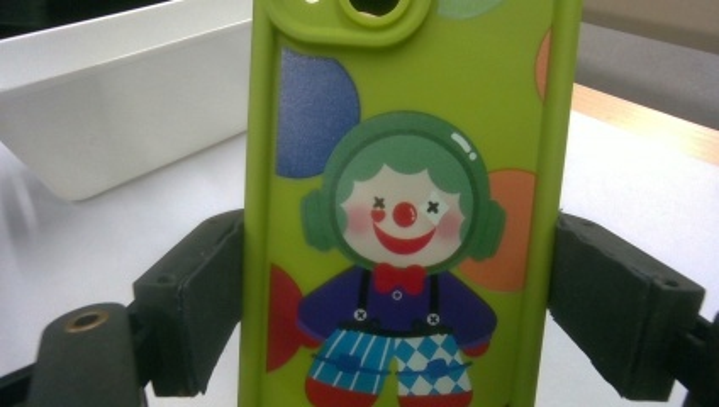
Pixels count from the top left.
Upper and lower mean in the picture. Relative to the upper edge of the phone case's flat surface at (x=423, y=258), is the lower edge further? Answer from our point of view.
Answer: Yes
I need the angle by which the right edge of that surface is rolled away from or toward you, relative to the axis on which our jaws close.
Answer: 0 degrees
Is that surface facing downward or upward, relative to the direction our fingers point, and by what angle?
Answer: Up by 10 degrees
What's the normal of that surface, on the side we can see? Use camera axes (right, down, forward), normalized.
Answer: x=0.01, y=0.15, z=-0.99
